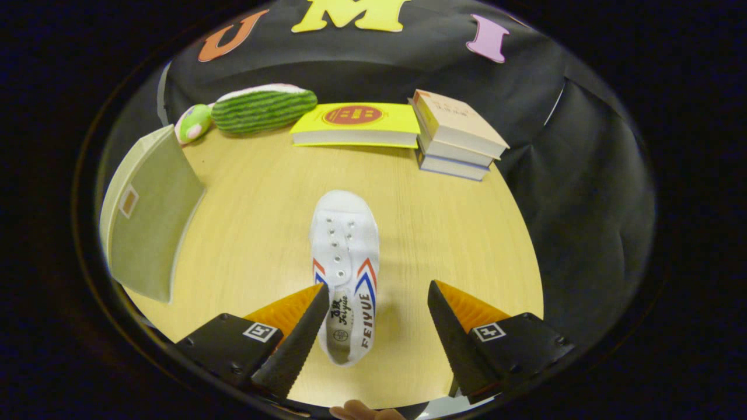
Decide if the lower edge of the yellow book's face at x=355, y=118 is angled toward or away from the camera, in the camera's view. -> toward the camera
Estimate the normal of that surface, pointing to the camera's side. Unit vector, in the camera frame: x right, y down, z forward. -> x=0.00, y=-0.53, z=-0.85
